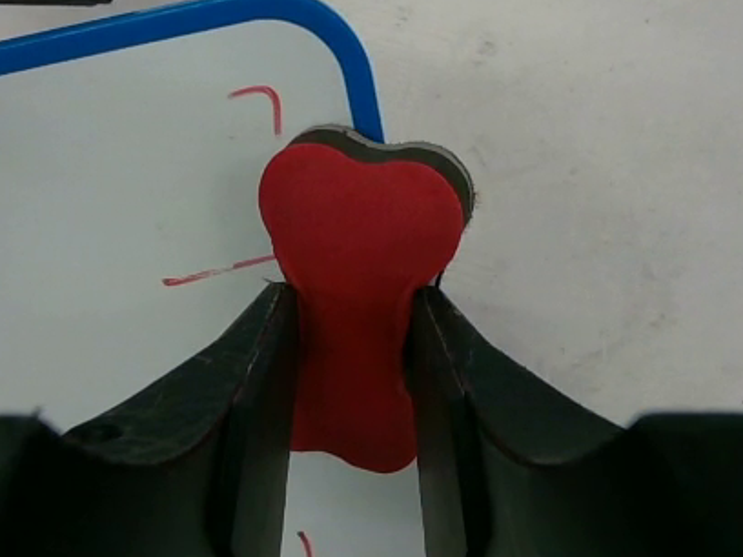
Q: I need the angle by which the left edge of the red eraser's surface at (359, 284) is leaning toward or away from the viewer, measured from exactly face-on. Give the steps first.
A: Normal (right, down, forward): (-0.14, 0.32, -0.94)
Result: 9° away from the viewer
